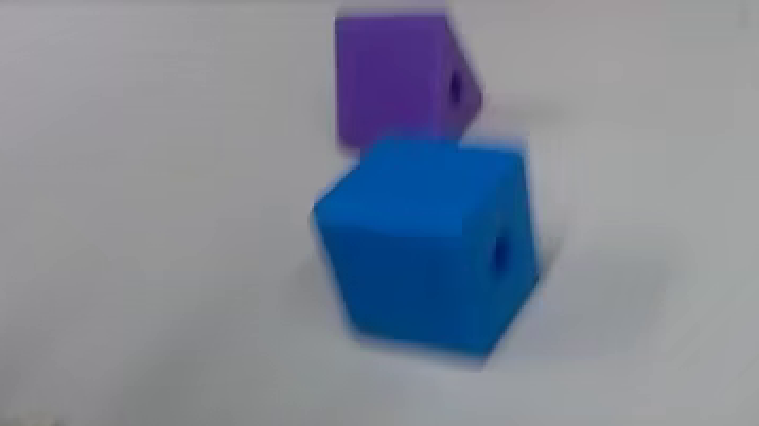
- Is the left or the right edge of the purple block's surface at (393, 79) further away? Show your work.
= Normal (right, down, forward): [-0.32, 0.23, -0.92]
Result: The left edge
